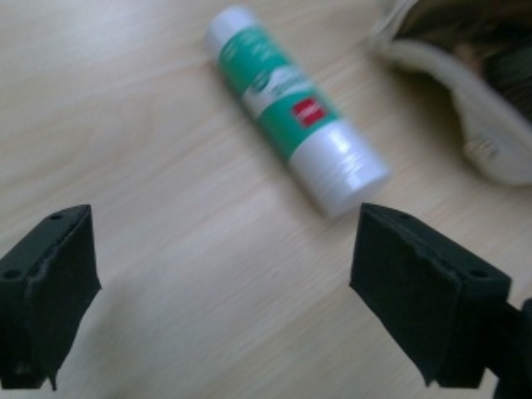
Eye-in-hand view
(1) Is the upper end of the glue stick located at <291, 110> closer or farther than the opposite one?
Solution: farther
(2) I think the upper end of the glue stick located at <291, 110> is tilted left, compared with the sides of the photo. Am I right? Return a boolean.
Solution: true
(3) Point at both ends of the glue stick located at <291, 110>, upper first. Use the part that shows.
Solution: <215, 18> and <365, 201>
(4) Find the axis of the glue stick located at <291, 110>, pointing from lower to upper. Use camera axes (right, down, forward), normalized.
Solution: (-0.53, -0.79, 0.30)
